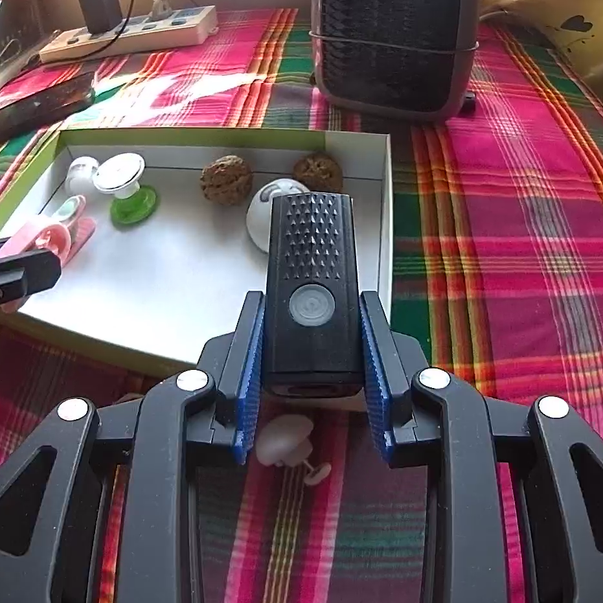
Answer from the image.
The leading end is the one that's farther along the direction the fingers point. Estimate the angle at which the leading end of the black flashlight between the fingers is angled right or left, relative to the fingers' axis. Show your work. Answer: Ends: upper x=309, y=192; lower x=314, y=397
Axis, lower to upper (right, down, forward): (-0.01, -0.90, 0.44)
Fingers: (0.01, -0.48, 0.87)
Result: left by 1°
